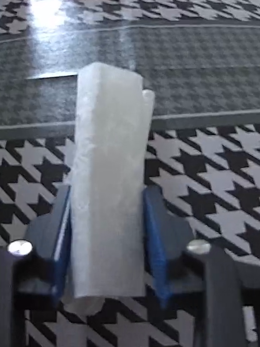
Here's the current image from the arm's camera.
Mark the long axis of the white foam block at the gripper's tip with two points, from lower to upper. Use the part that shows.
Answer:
(104, 299) and (115, 63)
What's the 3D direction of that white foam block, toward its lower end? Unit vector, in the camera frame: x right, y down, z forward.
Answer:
(-0.01, 0.90, -0.44)
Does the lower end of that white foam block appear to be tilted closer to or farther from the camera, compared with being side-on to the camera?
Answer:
Closer to the camera.
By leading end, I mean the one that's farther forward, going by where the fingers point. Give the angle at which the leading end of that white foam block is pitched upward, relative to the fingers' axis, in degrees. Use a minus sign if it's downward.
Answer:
39
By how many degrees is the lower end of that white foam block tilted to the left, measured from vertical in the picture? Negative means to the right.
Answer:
3
